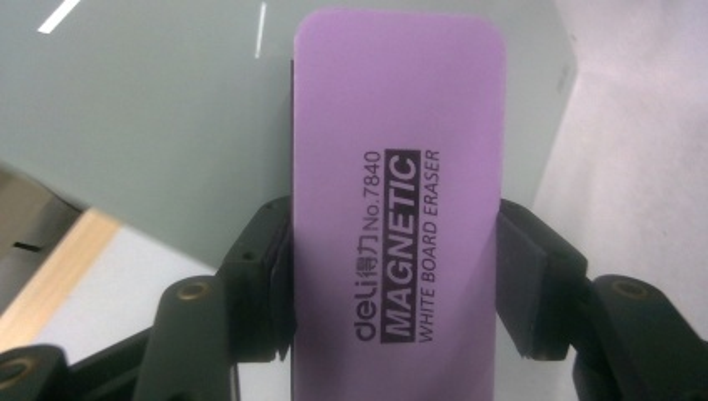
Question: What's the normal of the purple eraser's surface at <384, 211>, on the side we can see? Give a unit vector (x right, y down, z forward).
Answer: x=0.08, y=0.03, z=-1.00

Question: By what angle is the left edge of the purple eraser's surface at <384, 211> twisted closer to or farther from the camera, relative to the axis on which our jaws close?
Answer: closer by 4°

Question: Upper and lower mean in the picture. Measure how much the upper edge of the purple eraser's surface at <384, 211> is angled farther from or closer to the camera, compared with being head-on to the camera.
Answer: closer by 3°

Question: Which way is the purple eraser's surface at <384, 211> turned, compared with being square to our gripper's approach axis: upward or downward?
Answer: up

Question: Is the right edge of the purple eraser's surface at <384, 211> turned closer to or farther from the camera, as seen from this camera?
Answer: farther

